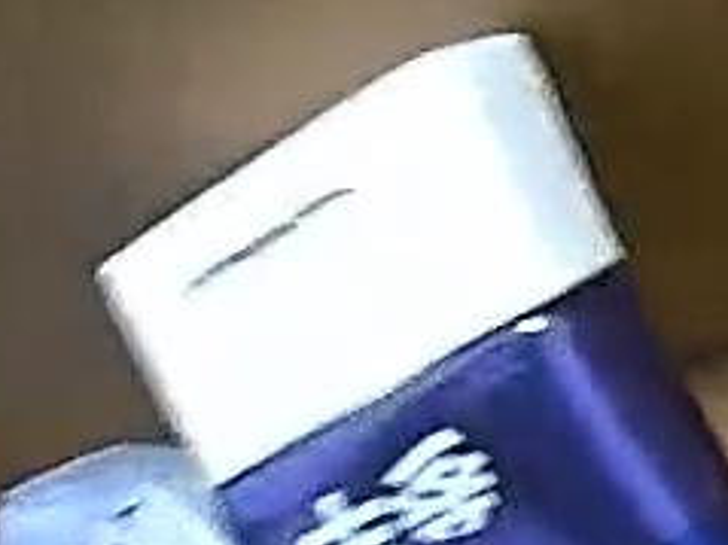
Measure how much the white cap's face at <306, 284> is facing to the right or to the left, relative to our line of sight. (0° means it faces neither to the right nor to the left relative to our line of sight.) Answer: 31° left
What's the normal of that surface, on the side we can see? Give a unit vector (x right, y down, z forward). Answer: [-0.48, 0.12, -0.87]
